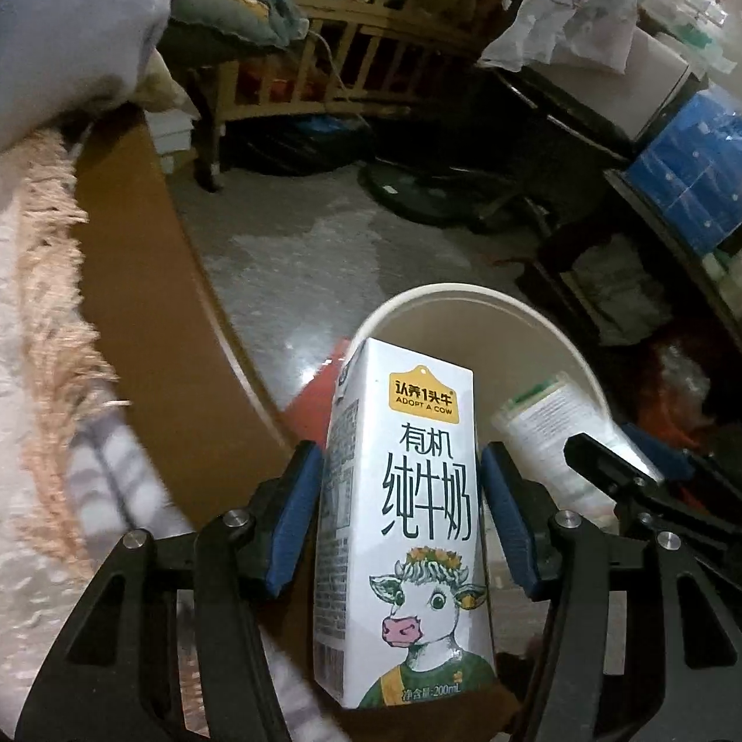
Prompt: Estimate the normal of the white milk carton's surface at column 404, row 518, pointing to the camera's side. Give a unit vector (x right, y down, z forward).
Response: x=0.22, y=-0.50, z=-0.84

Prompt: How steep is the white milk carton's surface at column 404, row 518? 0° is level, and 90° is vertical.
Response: 7°

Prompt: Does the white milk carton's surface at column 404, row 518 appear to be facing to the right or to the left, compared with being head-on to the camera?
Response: right

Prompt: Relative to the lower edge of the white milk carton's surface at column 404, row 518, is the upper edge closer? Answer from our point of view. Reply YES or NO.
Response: NO

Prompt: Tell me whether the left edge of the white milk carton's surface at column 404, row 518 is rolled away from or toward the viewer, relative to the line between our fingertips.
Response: toward

